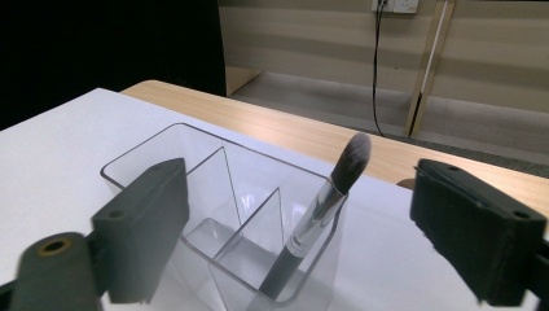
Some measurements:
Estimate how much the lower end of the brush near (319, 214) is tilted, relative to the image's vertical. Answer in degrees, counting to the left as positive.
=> 33
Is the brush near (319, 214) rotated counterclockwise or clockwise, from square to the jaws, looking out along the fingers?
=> CW.
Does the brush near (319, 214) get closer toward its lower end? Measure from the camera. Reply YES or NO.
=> NO
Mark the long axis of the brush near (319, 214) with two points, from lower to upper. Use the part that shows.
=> (265, 295) and (369, 137)
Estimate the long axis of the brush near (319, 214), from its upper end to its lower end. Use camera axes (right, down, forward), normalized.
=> (-0.40, 0.80, 0.44)
